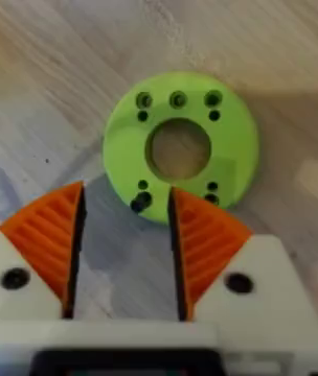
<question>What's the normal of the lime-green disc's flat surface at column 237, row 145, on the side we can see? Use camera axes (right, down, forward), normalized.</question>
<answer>(-0.09, 0.15, -0.98)</answer>
